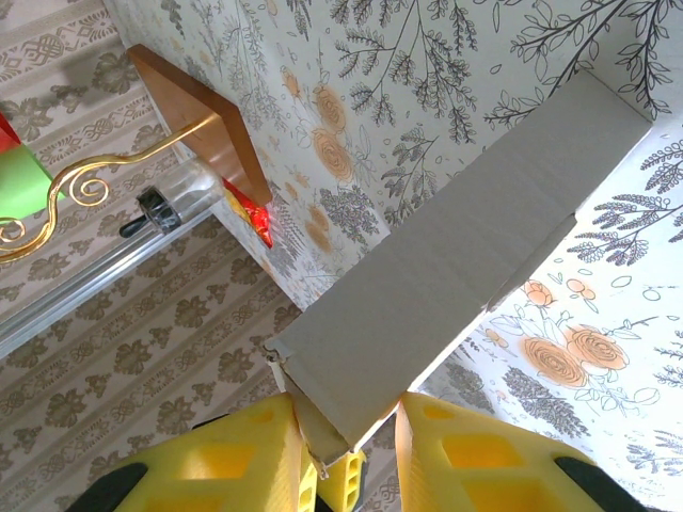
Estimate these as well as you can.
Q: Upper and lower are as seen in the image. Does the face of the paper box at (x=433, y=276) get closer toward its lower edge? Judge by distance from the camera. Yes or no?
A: Yes.
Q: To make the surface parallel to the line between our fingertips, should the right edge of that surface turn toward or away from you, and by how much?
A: Turn it toward me by 5°.
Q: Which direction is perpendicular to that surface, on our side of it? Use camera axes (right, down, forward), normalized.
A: [0.07, -0.38, -0.92]
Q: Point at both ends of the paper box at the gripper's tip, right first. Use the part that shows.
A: (x=619, y=96) and (x=287, y=425)
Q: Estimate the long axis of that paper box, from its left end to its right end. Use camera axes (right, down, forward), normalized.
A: [0.72, -0.62, 0.31]
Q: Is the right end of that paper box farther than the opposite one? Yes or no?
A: Yes.
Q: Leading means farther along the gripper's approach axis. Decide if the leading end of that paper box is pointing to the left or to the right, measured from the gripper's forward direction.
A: Right.
